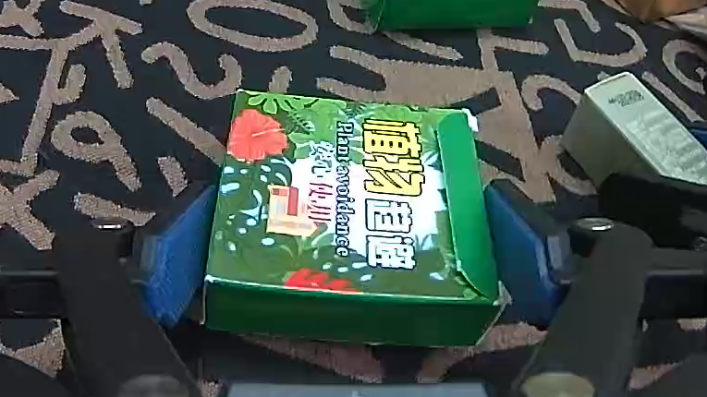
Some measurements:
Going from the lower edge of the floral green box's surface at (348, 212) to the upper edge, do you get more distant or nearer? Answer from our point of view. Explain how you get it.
Normal (right, down, forward): x=0.10, y=-0.62, z=-0.77
Result: More distant

